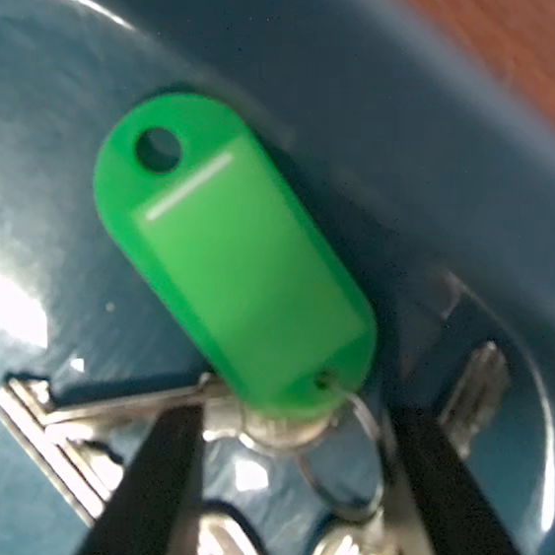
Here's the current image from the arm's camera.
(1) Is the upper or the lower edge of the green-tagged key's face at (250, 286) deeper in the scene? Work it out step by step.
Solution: Normal (right, down, forward): x=0.17, y=0.41, z=-0.90
Result: the lower edge
